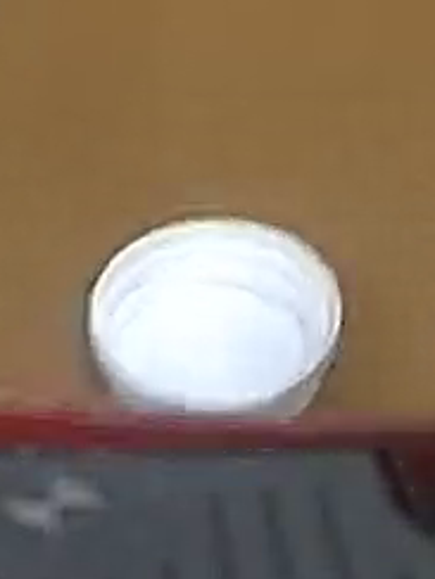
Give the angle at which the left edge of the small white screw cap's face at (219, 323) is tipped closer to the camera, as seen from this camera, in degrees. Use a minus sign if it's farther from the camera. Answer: 0
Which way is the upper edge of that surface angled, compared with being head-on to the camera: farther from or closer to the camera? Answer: Farther.
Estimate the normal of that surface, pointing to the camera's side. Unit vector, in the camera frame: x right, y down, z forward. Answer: [0.00, -0.56, -0.83]
